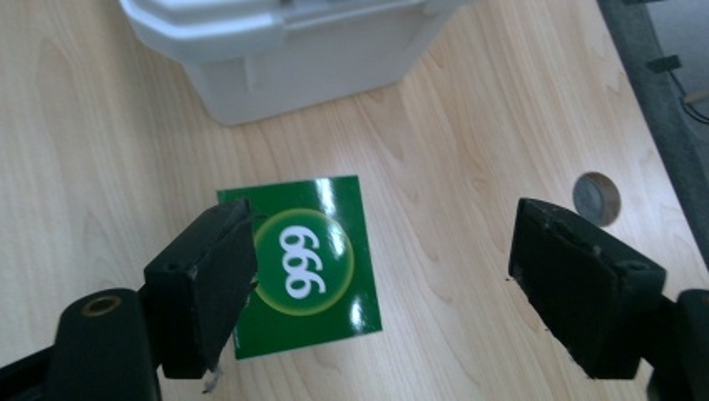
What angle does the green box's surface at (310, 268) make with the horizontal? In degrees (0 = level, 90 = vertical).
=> 0°.
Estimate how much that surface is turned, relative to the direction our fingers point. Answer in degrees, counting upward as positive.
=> 27
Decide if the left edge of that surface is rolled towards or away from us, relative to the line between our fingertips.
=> Towards.
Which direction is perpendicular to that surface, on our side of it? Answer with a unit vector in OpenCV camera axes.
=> [0.19, -0.15, -0.97]
